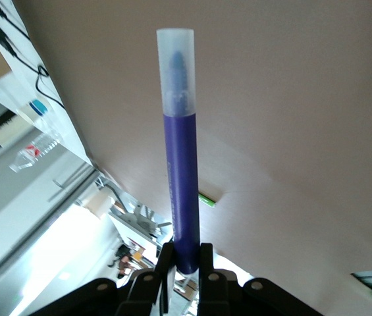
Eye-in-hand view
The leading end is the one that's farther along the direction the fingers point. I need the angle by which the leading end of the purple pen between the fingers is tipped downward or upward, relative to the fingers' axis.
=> Downward by 75 degrees
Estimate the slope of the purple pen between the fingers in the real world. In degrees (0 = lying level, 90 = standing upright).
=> 30 degrees
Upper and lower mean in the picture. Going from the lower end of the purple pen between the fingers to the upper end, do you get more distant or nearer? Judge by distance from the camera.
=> Nearer
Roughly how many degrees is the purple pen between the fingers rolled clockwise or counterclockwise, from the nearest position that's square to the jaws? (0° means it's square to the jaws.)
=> 0 degrees
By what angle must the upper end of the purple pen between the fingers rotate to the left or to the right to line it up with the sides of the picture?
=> Turn it to the right by 3 degrees
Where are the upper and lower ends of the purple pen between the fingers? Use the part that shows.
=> (175, 28) and (187, 275)
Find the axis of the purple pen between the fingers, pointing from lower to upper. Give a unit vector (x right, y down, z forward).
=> (-0.04, -0.94, -0.33)
